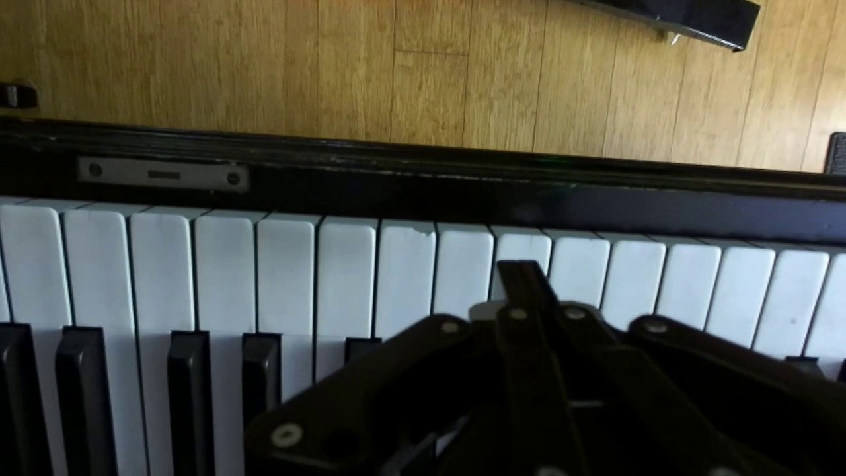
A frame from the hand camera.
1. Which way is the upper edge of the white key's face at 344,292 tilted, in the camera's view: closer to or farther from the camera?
Closer to the camera.
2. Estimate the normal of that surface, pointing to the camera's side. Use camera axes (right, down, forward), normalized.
[0.04, 0.24, -0.97]
